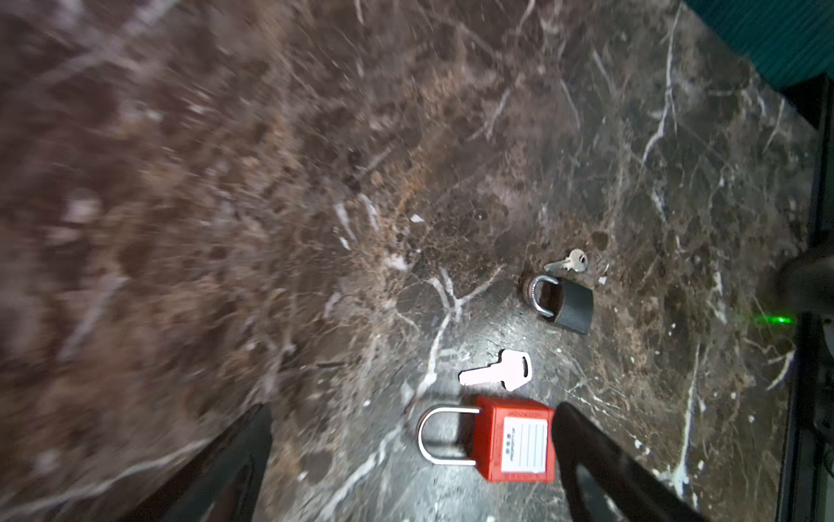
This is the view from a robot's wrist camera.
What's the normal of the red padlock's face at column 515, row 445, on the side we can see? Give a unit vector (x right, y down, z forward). (0.29, -0.13, -0.95)
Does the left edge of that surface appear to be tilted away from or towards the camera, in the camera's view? Towards.
